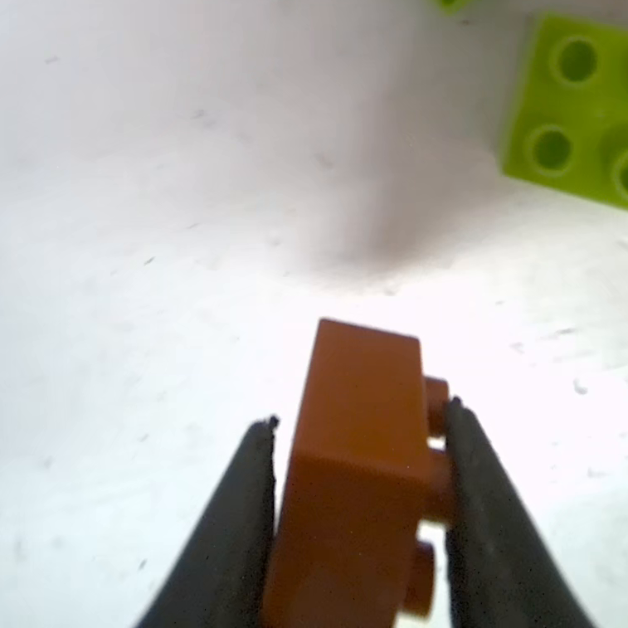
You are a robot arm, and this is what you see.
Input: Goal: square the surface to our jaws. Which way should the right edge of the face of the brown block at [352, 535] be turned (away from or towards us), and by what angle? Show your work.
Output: Normal (right, down, forward): x=-0.15, y=0.36, z=-0.92
Line between the fingertips: x=1.00, y=0.01, z=-0.07
Result: Turn it away from us by 4°.
